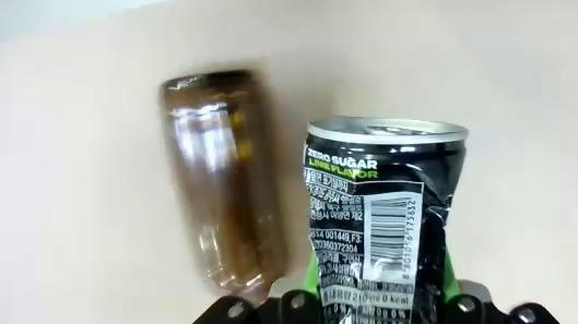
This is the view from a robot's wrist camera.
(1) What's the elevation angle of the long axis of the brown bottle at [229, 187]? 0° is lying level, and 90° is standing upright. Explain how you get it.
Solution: Ends: lower [257, 300]; upper [208, 72]
Axis, upper to lower (right, down, forward): [0.14, 0.94, 0.30]
Up: [-0.10, 0.24, -0.97]
Result: 4 degrees
